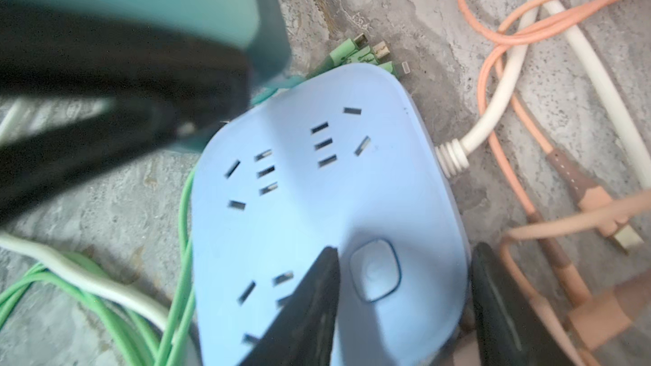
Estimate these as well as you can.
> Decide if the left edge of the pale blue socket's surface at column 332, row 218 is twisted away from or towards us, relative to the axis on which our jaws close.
away
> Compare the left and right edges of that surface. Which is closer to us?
right
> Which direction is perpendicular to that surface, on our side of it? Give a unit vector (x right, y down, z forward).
[-0.45, -0.08, -0.89]
